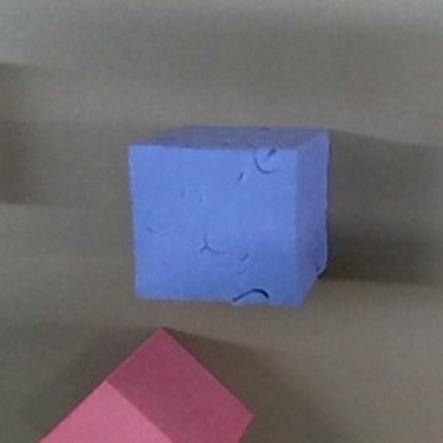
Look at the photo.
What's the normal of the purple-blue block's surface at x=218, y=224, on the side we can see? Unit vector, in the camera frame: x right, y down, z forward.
[-0.28, 0.22, -0.93]
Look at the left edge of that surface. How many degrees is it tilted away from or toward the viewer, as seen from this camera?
away from the viewer by 17 degrees
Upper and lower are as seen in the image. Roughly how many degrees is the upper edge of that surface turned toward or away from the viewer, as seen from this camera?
toward the viewer by 14 degrees
